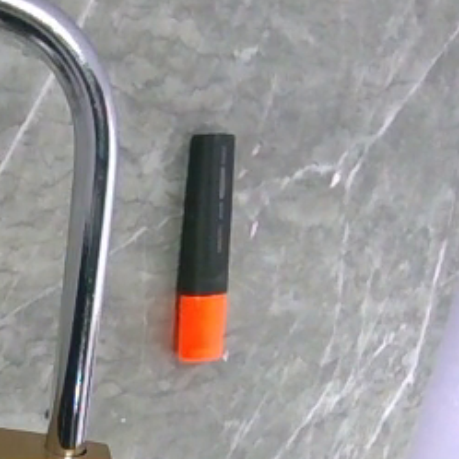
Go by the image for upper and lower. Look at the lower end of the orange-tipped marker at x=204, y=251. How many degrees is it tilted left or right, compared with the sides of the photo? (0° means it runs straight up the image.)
3° left
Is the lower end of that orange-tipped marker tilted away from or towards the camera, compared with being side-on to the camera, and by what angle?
3° away from the camera
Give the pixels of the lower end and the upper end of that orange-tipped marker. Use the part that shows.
x=198, y=362 and x=211, y=134
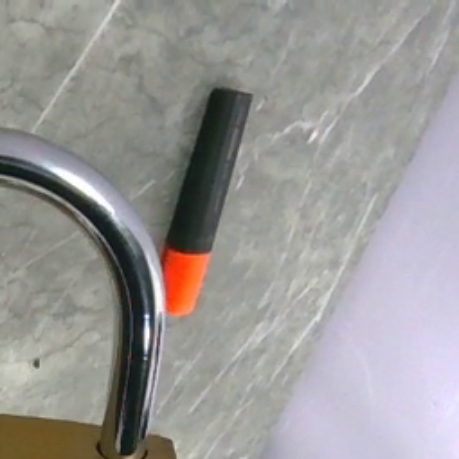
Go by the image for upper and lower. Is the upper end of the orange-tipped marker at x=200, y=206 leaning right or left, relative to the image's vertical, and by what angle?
15° right
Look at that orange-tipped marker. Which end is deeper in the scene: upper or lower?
The lower end
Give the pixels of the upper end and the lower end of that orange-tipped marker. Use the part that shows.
x=230, y=89 and x=171, y=315
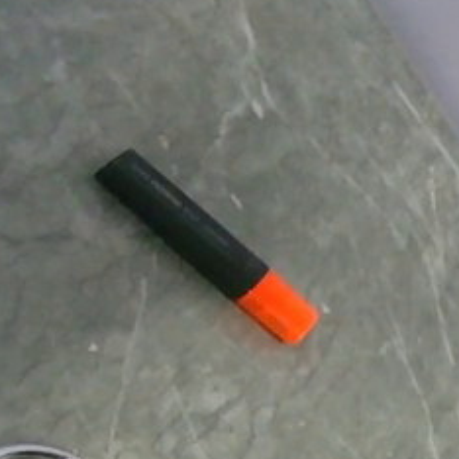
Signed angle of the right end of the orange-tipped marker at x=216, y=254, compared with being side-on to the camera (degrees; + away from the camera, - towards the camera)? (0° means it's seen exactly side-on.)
6
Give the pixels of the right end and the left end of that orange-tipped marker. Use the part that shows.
x=309, y=333 and x=109, y=162
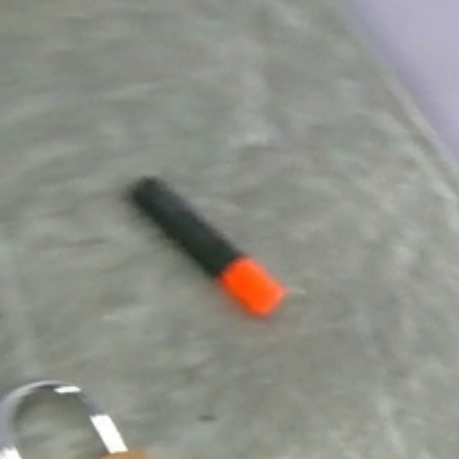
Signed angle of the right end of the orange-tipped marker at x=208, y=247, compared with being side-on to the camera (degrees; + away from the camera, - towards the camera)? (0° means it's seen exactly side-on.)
-5
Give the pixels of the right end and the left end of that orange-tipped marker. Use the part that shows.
x=275, y=309 and x=137, y=182
